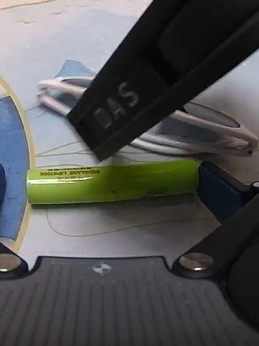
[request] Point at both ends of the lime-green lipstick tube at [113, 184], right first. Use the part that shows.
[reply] [198, 176] and [26, 187]
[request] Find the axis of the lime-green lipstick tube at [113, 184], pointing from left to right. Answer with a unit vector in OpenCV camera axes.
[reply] [0.99, -0.07, 0.14]
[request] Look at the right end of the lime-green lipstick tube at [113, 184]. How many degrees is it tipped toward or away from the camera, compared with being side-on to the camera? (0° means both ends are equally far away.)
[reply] Away by 5 deg.
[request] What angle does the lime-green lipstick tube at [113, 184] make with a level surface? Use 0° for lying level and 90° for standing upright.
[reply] 1 deg.
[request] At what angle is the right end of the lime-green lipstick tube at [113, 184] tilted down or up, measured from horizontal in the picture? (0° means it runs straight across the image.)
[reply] Up by 4 deg.
